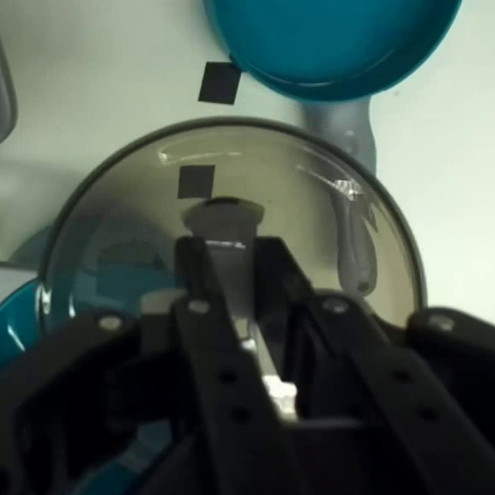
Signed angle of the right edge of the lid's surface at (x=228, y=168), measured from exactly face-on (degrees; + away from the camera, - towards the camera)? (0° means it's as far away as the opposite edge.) 7
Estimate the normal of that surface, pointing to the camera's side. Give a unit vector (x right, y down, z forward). (0.15, 0.18, -0.97)
